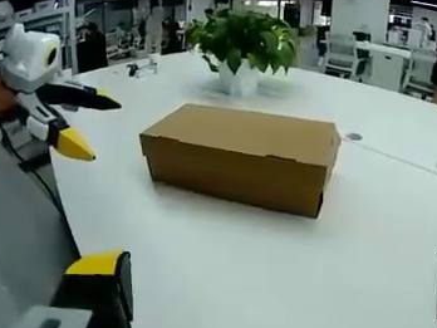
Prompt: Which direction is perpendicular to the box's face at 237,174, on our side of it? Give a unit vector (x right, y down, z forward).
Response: x=-0.44, y=0.51, z=-0.74

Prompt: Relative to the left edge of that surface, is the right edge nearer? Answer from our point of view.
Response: yes

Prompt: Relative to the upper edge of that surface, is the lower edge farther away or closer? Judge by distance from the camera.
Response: farther away

